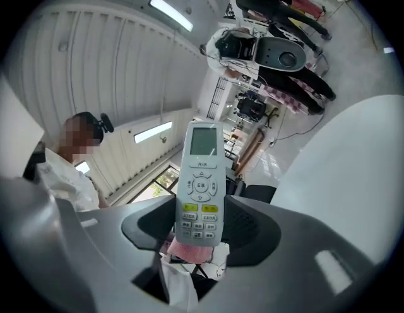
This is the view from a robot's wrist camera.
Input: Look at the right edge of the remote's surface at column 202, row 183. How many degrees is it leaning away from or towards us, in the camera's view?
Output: 2 degrees towards us
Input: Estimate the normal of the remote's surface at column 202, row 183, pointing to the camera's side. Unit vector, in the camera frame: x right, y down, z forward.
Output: (-0.04, -0.31, -0.95)
